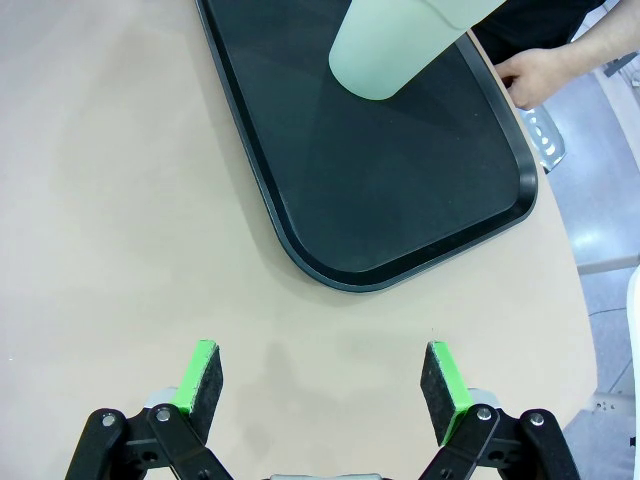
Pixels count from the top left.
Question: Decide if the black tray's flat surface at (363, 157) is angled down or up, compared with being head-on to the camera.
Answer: up

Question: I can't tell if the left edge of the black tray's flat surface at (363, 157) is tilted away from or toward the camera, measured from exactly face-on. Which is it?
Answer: toward

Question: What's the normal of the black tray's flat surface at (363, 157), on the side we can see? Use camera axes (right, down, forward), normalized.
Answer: (0.28, -0.19, -0.94)

